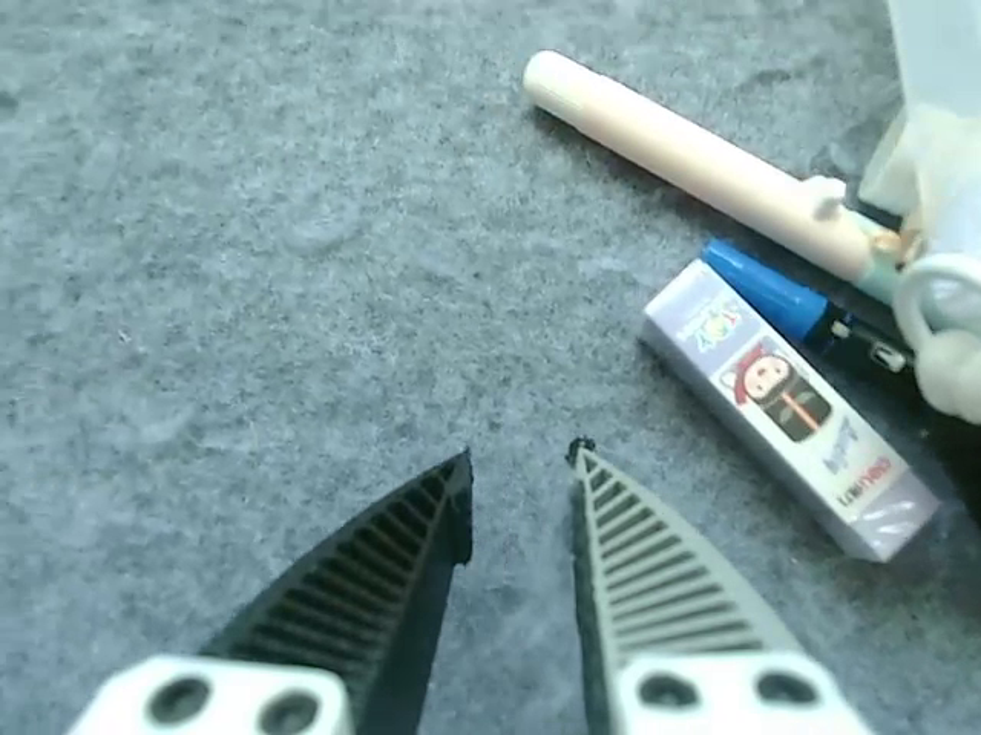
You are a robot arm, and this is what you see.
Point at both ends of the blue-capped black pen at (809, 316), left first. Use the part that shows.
(704, 248) and (925, 393)
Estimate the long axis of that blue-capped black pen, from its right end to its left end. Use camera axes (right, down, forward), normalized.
[-0.79, -0.59, 0.18]
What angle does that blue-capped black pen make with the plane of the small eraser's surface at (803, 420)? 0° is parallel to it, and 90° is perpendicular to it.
0 degrees.
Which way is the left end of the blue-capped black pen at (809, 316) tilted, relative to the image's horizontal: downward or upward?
Up.
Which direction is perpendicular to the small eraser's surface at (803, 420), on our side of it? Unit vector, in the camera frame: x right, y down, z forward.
[-0.06, -0.20, -0.98]
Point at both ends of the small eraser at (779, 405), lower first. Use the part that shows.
(912, 543) and (664, 287)
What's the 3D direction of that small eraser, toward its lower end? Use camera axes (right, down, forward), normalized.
[0.64, 0.74, -0.20]
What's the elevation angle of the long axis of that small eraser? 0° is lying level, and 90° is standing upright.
0 degrees.
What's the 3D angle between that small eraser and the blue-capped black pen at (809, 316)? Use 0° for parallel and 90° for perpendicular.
12 degrees.
